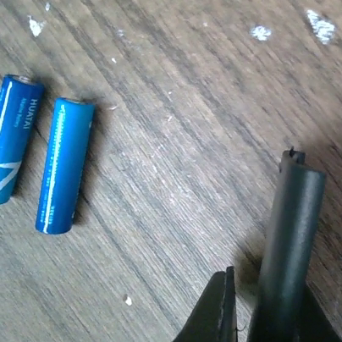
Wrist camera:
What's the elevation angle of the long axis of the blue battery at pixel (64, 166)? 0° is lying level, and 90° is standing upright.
1°
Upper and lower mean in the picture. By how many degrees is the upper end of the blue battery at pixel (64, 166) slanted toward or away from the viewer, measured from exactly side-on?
Toward the viewer by 17°
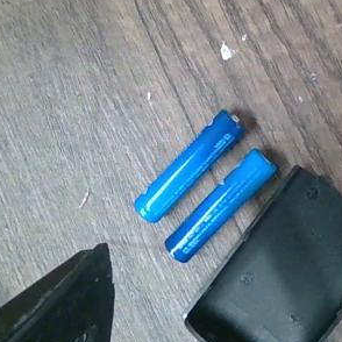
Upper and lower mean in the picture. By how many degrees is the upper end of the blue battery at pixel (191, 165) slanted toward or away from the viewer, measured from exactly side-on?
Toward the viewer by 15°
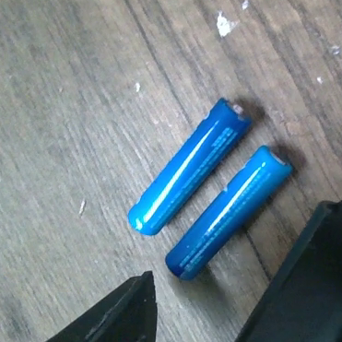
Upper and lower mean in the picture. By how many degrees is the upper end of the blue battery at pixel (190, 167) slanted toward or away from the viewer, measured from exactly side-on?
Toward the viewer by 23°
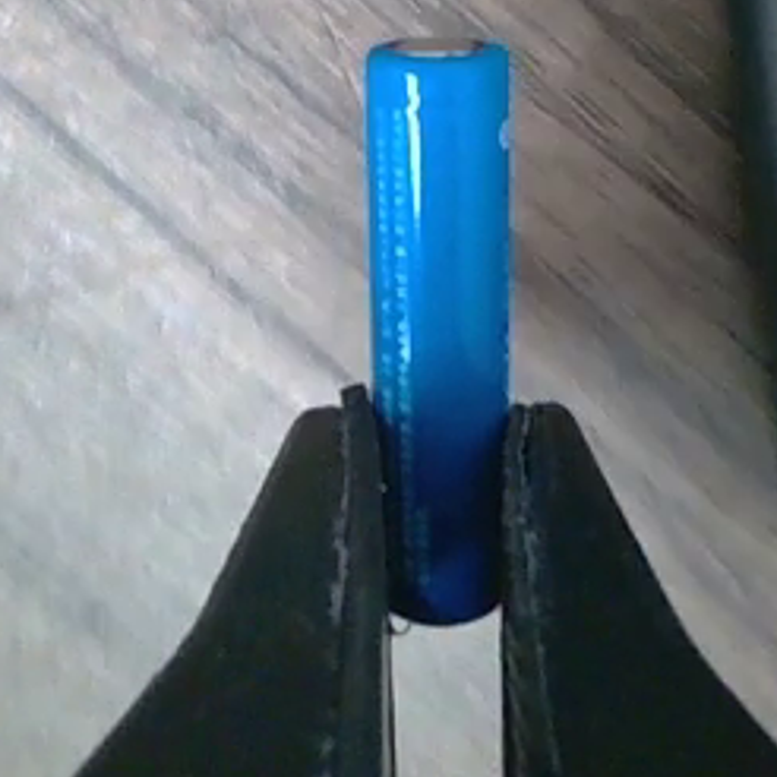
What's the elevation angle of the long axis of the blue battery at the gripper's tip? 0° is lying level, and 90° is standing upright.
1°
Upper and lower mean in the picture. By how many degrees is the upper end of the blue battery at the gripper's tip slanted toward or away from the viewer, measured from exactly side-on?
Toward the viewer by 23°
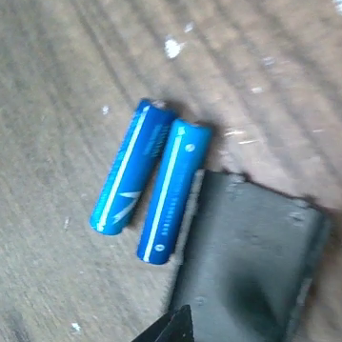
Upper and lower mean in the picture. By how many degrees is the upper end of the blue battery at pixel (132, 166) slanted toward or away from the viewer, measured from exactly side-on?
Toward the viewer by 20°
